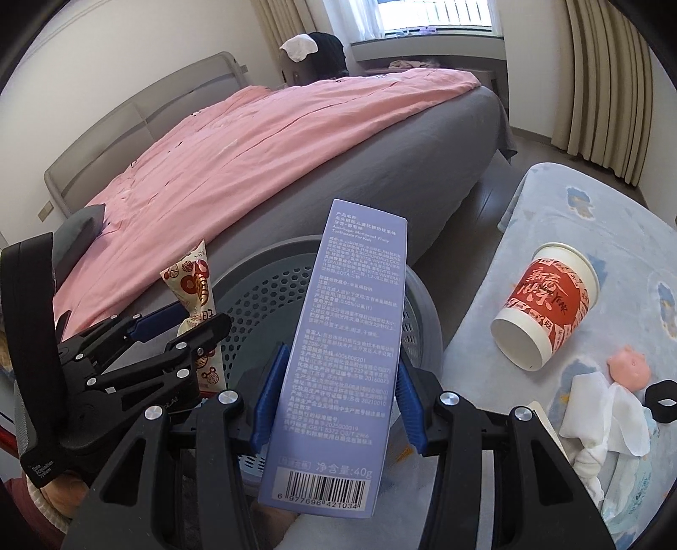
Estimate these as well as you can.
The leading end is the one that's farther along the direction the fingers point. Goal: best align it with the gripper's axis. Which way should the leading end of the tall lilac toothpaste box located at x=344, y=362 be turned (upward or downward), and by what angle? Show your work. Ends: upper x=369, y=204; lower x=315, y=516
Axis, lower to upper (right, down, forward): x=0.17, y=-0.81, z=0.56
Fingers: x=0.00, y=-0.23, z=0.97
Result: turn it down by 42 degrees
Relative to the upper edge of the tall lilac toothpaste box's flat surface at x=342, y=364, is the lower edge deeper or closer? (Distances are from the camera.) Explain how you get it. Normal (right, down, forward): x=0.14, y=-0.54, z=-0.83
Result: closer
